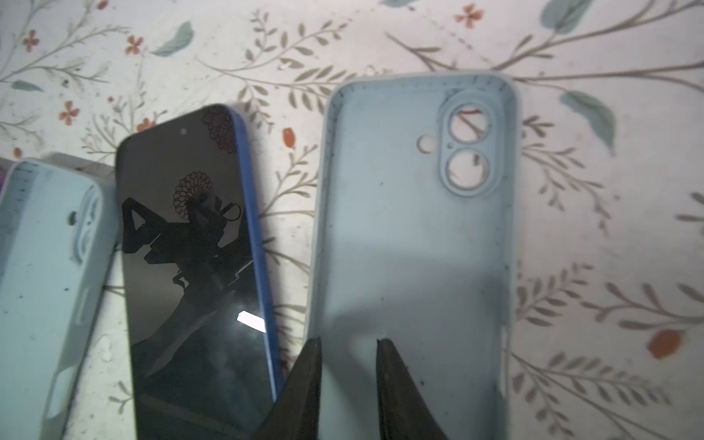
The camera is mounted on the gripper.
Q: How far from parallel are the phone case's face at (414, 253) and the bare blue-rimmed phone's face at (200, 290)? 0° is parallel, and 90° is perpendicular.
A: 2°
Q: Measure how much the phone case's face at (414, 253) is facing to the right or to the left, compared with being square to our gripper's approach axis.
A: 13° left
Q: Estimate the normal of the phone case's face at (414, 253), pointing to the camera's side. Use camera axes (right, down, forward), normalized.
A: [-0.17, -0.07, -0.98]
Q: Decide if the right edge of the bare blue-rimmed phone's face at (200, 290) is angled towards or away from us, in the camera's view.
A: Towards
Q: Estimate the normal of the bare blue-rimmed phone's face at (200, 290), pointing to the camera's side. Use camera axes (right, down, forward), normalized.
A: [-0.18, -0.04, -0.98]
